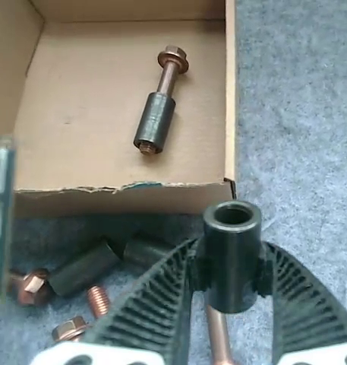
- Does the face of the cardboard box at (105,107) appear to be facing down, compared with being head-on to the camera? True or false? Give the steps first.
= Normal (right, down, forward): x=-0.20, y=-0.35, z=-0.91
Result: false
